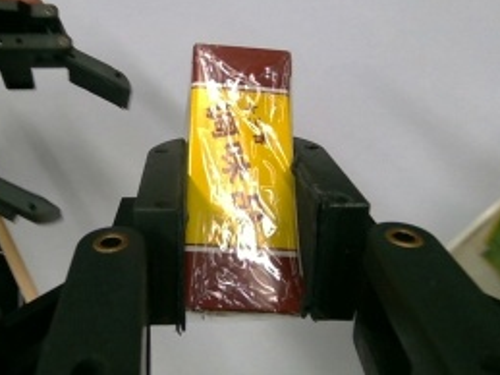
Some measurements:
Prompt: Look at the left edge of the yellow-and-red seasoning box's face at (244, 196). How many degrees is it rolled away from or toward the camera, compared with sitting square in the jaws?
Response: 2° away

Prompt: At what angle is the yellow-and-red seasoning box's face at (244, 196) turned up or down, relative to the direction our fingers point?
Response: 39° up

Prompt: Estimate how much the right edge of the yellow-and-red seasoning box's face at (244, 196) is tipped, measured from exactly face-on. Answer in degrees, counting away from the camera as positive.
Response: 4

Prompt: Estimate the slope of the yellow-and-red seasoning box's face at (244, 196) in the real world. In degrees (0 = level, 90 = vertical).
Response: 12°

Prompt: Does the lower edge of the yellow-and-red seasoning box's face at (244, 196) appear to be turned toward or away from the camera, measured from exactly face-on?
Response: Toward

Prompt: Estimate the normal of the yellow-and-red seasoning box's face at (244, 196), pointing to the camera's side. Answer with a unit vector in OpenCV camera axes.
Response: x=0.09, y=-0.26, z=-0.96

